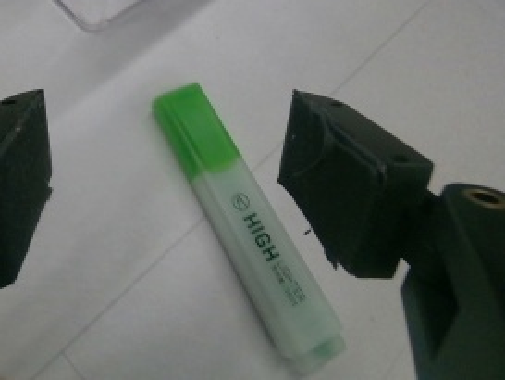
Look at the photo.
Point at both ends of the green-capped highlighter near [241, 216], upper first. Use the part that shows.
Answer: [172, 89] and [322, 366]
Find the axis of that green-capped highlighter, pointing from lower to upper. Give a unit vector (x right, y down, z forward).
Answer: x=-0.47, y=-0.88, z=0.11
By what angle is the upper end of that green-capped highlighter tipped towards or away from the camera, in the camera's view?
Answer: Away from the camera by 4°
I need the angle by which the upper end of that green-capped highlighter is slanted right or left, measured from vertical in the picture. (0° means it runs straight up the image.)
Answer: Left by 28°
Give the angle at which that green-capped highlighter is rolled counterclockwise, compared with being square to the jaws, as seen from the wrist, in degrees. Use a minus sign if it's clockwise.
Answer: 30
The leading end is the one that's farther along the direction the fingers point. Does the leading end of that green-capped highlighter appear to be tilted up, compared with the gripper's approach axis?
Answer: Yes
